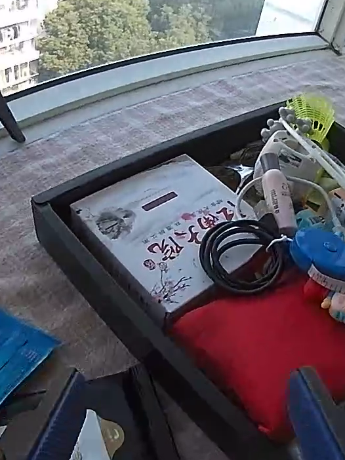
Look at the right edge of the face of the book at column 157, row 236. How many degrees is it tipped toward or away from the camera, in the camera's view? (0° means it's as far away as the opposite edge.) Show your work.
Normal (right, down, forward): x=0.11, y=-0.68, z=-0.73
Result: Away by 6°.
